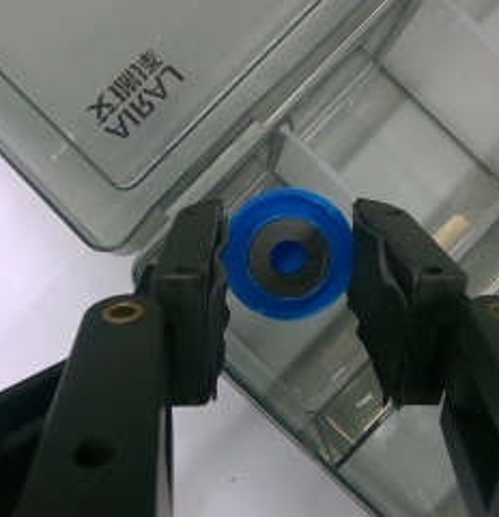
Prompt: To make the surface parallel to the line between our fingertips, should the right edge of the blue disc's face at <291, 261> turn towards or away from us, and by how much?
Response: turn it 1° towards us

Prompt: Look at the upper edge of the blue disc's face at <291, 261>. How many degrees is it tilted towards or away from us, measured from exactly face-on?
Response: 4° towards

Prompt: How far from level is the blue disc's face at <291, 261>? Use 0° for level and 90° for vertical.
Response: 5°

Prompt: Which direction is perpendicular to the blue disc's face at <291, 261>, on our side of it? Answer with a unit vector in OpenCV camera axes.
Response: (0.00, 0.05, -1.00)

